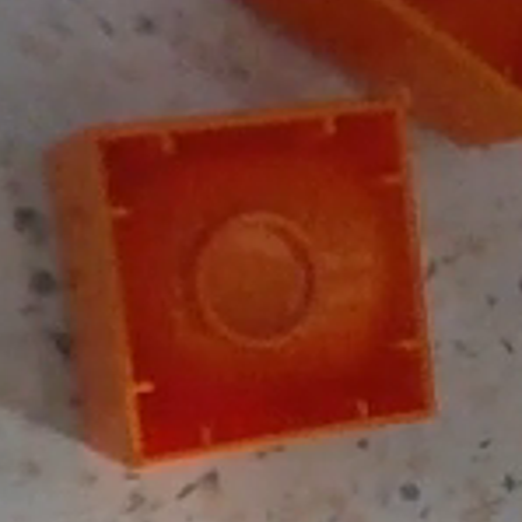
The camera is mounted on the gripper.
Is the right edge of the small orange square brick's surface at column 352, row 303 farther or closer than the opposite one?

Farther

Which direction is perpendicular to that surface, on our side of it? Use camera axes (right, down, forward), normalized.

(0.29, -0.01, -0.96)

